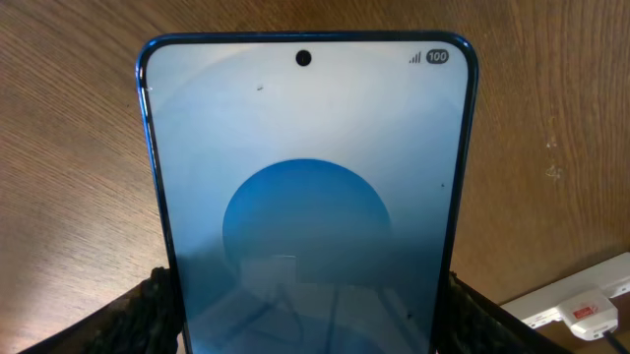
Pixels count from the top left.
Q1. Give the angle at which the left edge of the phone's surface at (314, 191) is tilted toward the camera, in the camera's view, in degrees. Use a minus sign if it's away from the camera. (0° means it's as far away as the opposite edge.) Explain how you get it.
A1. Normal (right, down, forward): (-0.03, 0.31, -0.95)
Result: -2

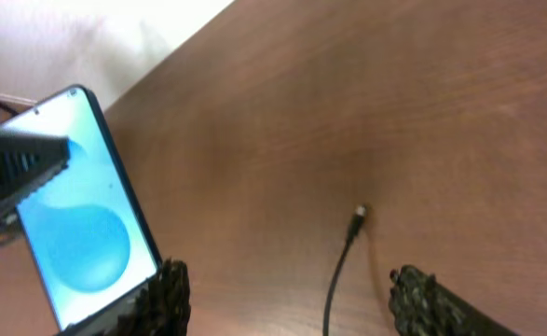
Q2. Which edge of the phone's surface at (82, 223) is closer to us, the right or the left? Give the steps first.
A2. Normal (right, down, forward): (-0.15, -0.10, -0.98)
Result: Right

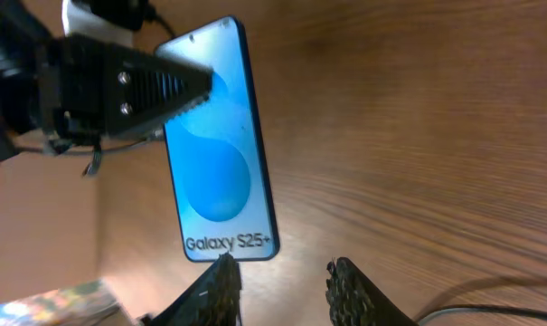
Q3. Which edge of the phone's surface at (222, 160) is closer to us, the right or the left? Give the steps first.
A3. Normal (right, down, forward): (-0.41, 0.05, -0.91)
Result: Right

